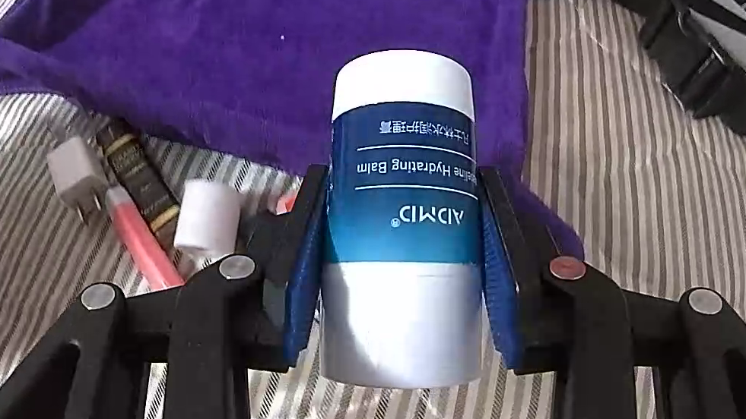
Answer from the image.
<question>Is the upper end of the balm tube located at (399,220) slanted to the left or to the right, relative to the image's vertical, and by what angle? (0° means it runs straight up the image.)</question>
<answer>Right by 1°.</answer>
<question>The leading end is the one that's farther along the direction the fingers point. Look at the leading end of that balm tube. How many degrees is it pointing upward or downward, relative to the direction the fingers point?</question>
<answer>Up by 47°.</answer>
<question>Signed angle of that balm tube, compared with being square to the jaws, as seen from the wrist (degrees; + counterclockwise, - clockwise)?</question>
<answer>-1</answer>
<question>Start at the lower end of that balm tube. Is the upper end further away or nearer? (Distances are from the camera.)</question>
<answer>Further away.</answer>
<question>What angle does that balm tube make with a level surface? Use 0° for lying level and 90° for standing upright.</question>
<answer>13°.</answer>
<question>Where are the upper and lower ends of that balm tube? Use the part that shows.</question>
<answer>(401,50) and (397,388)</answer>
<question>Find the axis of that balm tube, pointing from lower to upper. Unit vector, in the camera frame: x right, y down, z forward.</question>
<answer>x=0.03, y=-0.98, z=0.17</answer>
